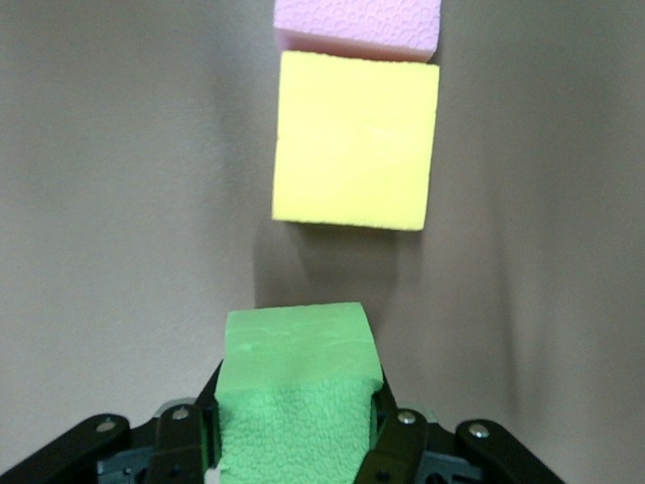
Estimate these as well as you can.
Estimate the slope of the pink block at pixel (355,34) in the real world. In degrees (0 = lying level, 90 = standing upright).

1 deg

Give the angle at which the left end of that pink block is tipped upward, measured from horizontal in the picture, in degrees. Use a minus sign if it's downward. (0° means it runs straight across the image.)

2

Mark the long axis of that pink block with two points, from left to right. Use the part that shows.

(274,31) and (438,36)

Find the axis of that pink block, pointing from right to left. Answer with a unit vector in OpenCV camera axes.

(-1.00, 0.00, -0.04)

